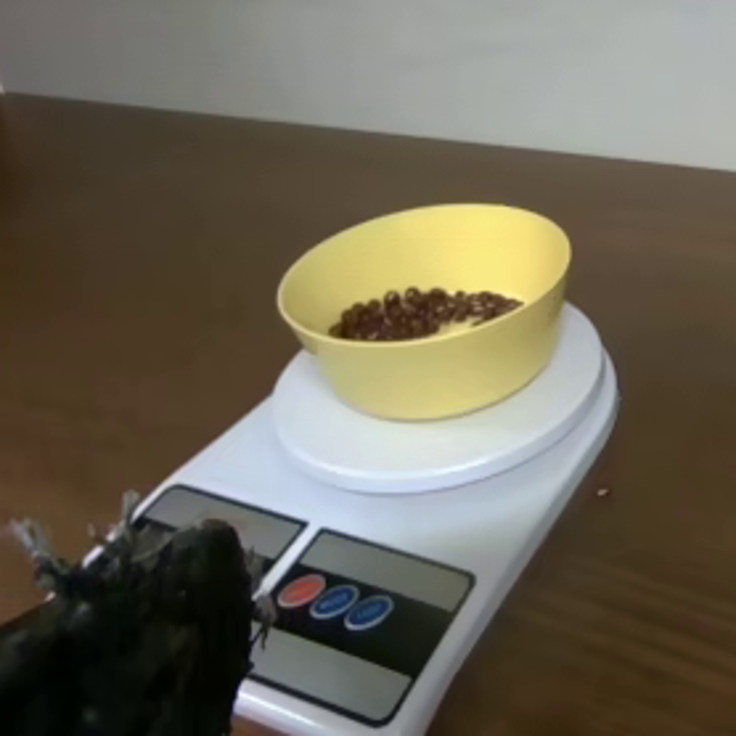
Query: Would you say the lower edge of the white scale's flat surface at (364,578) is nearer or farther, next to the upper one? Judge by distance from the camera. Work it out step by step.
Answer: Normal (right, down, forward): [-0.25, -0.76, -0.60]
Result: Nearer
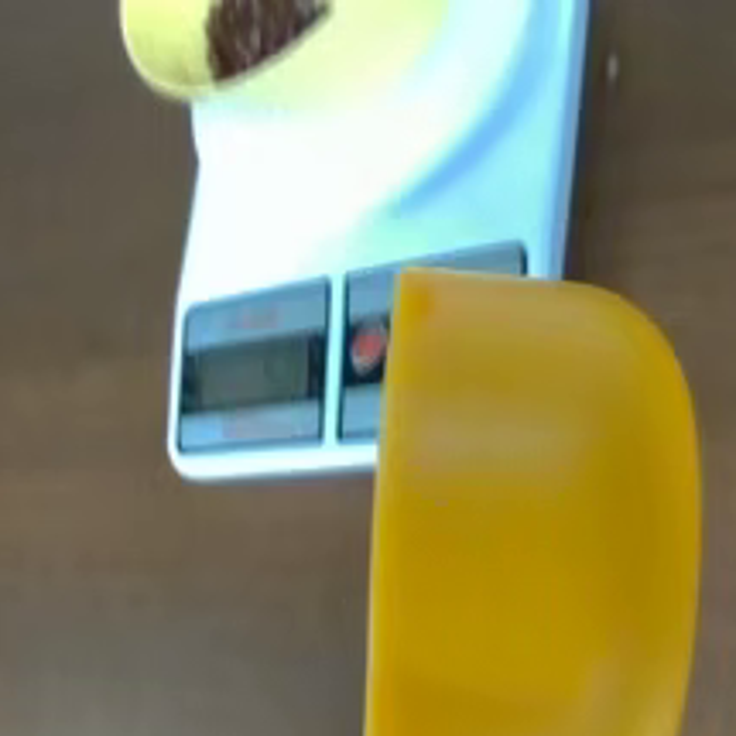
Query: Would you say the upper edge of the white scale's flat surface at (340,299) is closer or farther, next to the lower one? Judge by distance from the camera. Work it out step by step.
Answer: Normal (right, down, forward): [-0.57, -0.27, -0.78]
Result: Farther
